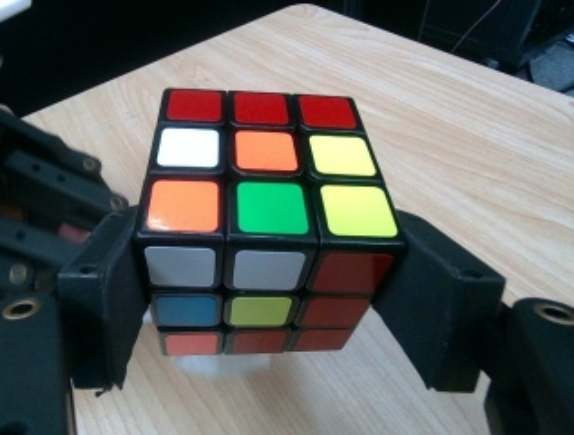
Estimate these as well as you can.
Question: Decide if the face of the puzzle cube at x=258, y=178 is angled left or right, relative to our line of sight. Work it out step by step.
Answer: Normal (right, down, forward): [0.18, -0.63, -0.76]
Result: Right

